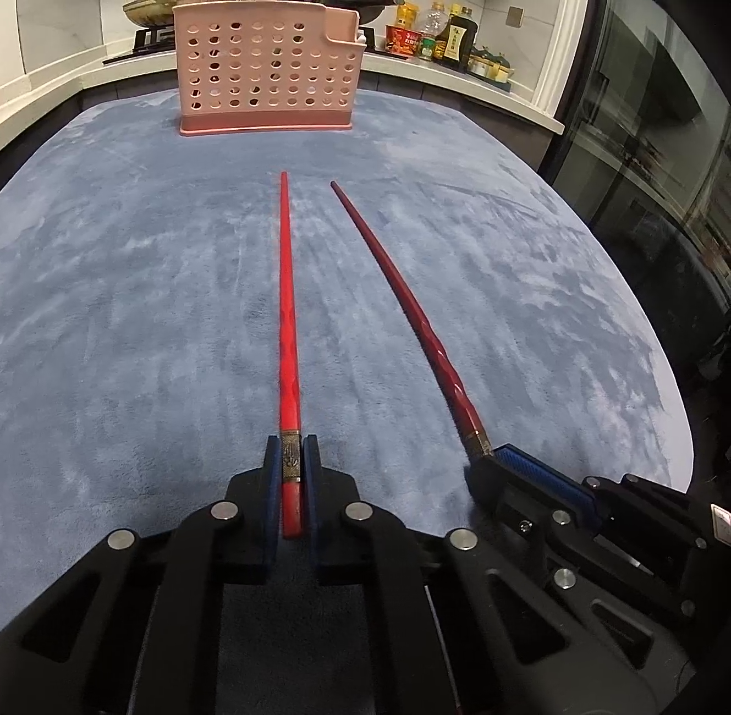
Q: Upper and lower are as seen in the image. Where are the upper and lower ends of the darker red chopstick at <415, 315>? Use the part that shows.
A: <332, 182> and <481, 458>
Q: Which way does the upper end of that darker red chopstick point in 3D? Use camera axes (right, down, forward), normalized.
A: [-0.34, -0.83, 0.44]
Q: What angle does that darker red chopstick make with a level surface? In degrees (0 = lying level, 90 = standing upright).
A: 1°.
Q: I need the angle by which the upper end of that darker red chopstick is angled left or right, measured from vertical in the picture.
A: Left by 28°.
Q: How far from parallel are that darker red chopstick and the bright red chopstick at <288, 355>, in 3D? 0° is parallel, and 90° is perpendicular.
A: 12°.
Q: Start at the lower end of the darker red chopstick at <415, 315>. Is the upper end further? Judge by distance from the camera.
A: Yes.
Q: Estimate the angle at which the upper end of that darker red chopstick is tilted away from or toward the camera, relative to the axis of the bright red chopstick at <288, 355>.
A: Toward by 6°.
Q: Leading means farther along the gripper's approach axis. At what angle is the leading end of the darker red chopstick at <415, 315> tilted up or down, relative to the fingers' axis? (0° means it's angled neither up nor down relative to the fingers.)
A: Up by 43°.
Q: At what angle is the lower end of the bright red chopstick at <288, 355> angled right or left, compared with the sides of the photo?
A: Right by 2°.
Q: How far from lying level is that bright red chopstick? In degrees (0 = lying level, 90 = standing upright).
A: 1°.
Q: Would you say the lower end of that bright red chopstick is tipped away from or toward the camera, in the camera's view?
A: Toward.
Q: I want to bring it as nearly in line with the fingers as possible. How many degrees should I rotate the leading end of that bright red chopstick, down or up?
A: Turn it down by 43°.
